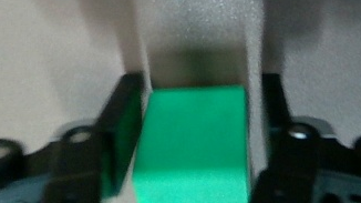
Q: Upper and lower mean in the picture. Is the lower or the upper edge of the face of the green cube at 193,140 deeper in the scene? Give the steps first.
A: Normal (right, down, forward): (-0.07, -0.69, -0.72)
Result: the upper edge
